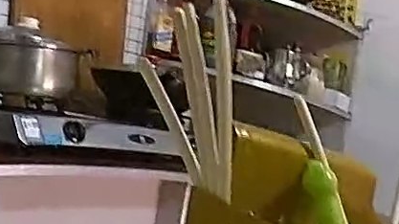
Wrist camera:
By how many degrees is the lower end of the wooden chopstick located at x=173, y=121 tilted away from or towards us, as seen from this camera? 4 deg towards us
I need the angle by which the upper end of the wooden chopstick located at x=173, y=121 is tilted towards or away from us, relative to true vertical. 7 deg away from us
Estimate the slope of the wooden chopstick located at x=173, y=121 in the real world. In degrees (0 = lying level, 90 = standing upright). 56 deg
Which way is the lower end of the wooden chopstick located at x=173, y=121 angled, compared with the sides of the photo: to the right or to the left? To the right
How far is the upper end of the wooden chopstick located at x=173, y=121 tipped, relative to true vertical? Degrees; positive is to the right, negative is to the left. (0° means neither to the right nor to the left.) -34
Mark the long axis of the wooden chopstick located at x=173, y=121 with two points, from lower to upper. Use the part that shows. x=201, y=185 and x=141, y=58
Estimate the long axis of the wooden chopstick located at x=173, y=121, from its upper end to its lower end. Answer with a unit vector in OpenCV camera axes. x=0.37, y=0.93, z=-0.06
